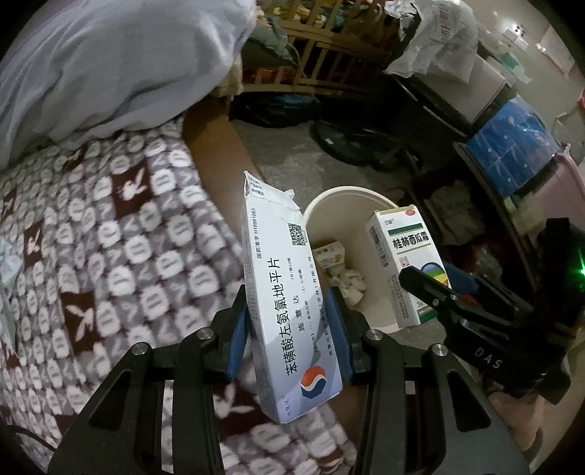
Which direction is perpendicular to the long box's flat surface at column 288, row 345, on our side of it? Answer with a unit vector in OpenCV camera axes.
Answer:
x=0.62, y=-0.31, z=-0.72
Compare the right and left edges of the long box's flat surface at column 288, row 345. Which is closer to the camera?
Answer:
left
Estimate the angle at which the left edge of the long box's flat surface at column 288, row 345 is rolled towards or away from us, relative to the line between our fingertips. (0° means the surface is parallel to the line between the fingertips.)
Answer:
37° towards
